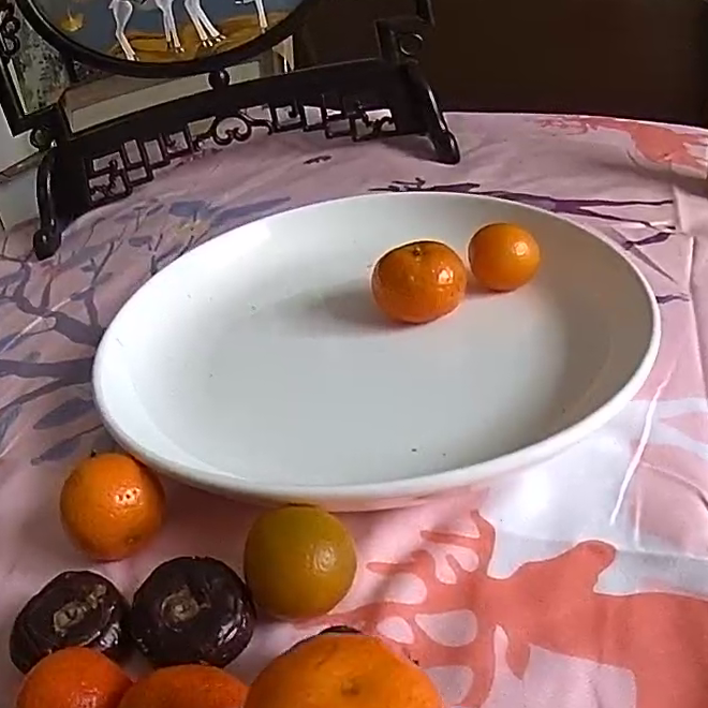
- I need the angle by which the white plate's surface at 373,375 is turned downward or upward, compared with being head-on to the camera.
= Upward by 54°.
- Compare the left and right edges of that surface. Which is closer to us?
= The right edge.
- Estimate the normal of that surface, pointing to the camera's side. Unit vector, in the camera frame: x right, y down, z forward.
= x=-0.15, y=-0.82, z=-0.55
